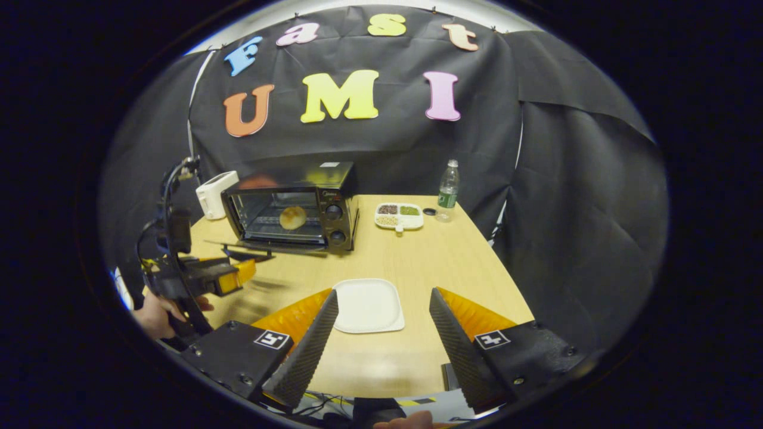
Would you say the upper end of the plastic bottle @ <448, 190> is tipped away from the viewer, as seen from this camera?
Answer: No.
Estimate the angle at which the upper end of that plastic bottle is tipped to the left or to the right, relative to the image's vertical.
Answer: 9° right.
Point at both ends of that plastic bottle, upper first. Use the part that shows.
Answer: <452, 159> and <443, 221>
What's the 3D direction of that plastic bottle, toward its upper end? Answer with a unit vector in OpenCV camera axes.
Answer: [0.04, -0.93, -0.37]
